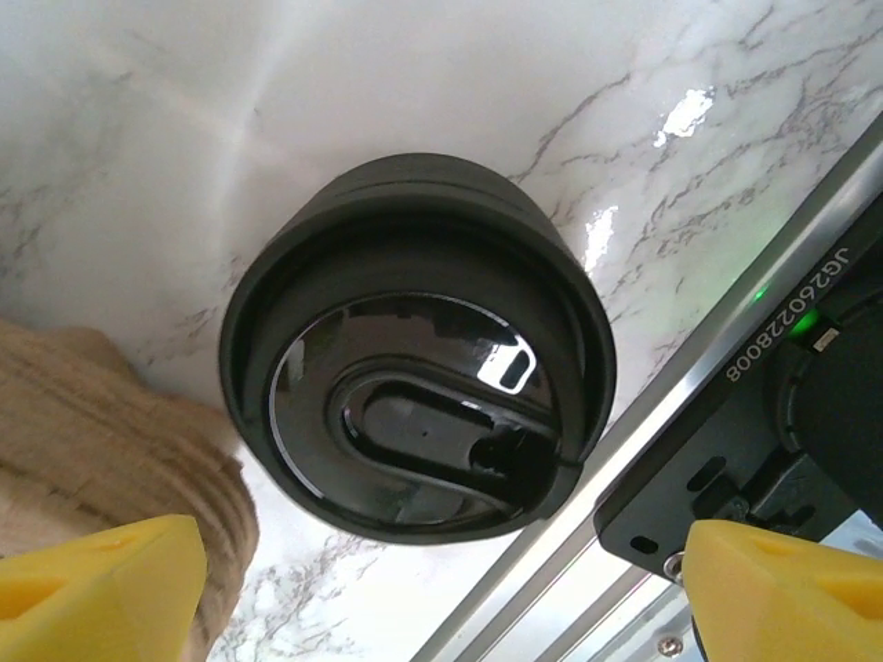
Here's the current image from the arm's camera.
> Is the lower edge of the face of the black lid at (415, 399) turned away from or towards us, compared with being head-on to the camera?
Away from us.
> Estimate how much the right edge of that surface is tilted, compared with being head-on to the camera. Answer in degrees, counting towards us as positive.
7
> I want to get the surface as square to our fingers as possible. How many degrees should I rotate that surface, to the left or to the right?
Turn it 3° to the right.
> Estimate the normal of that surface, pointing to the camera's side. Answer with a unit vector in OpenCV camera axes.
x=-0.06, y=0.41, z=-0.91
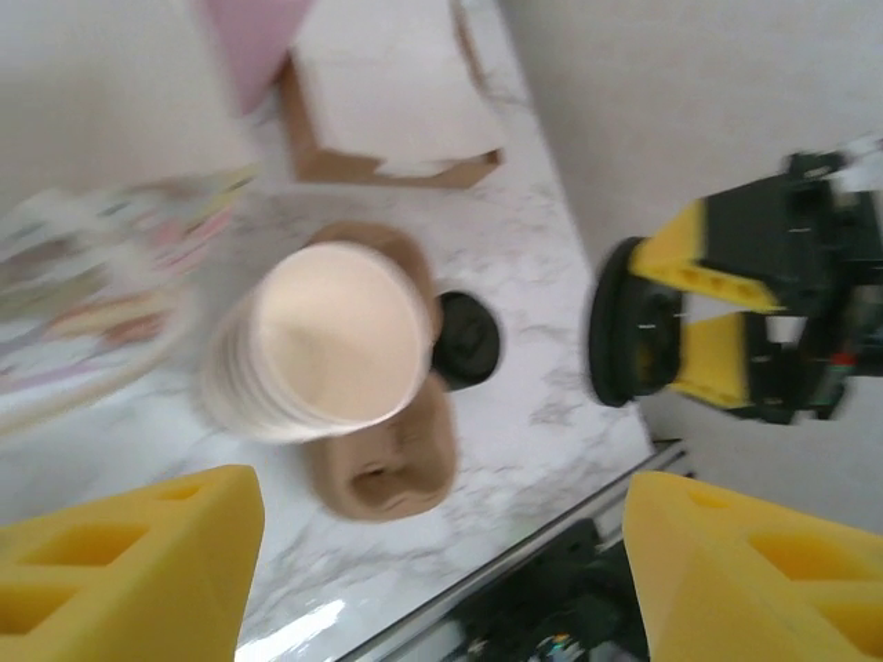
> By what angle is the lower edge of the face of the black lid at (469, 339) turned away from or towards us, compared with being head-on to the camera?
17° towards us.
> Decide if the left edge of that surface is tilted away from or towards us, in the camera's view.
Towards us.
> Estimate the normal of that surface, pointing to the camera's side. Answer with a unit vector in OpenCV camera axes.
x=0.56, y=-0.25, z=-0.79
